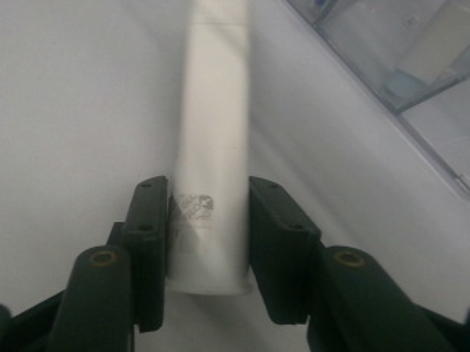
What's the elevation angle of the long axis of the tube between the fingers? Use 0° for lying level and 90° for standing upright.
4°

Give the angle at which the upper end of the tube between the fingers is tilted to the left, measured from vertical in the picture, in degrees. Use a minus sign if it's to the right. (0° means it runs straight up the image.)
-3

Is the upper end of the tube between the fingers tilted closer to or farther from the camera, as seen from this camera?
farther

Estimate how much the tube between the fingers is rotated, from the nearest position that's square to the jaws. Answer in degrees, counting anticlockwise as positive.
-4

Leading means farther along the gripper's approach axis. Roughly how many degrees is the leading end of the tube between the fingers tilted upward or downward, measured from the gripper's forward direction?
61° up

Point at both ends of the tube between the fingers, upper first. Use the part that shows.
(219,0) and (206,294)

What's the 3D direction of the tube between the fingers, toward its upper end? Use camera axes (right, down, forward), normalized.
(0.03, -0.97, 0.22)

